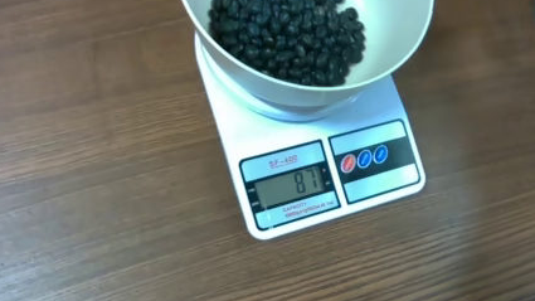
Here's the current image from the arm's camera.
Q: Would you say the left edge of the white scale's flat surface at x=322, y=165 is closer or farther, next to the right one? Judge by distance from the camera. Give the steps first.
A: Normal (right, down, forward): [0.14, -0.22, -0.97]
Result: Closer.
